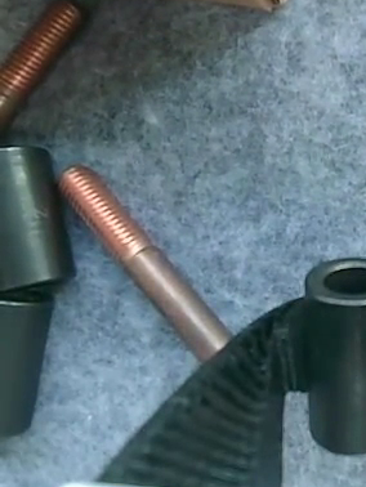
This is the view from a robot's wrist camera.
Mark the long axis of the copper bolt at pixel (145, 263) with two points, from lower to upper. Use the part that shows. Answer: (218, 351) and (67, 169)
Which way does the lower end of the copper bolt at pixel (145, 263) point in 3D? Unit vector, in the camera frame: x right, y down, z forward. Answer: x=0.60, y=0.75, z=-0.28
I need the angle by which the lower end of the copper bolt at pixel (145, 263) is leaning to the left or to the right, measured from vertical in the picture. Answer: 40 degrees right
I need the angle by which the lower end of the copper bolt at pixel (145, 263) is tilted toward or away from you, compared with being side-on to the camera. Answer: 17 degrees toward
